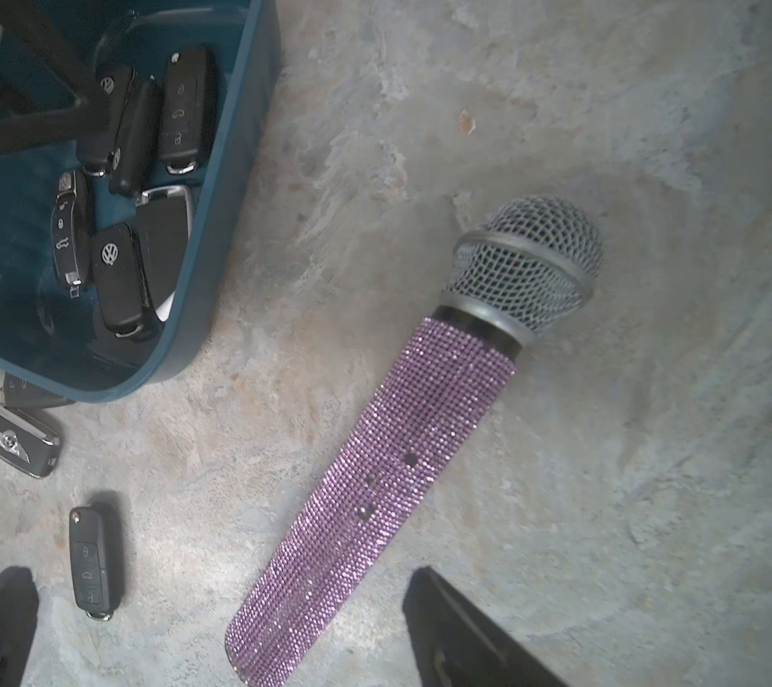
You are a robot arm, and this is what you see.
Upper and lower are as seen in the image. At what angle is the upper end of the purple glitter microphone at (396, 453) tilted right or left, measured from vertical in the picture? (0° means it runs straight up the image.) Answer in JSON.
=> {"direction": "right", "degrees": 34}
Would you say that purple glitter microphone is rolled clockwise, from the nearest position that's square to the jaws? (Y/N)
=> Y
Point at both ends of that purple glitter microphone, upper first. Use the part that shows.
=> (565, 201) and (242, 681)
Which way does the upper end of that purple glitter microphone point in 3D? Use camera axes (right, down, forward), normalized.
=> (0.52, -0.85, 0.02)
